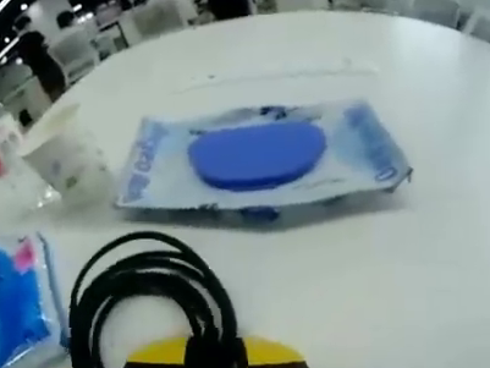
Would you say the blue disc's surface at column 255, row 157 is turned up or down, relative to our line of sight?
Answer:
Up.
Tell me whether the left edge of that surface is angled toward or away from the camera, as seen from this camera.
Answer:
Away from the camera.
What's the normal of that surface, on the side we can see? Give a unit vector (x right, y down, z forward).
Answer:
(-0.18, -0.71, -0.69)
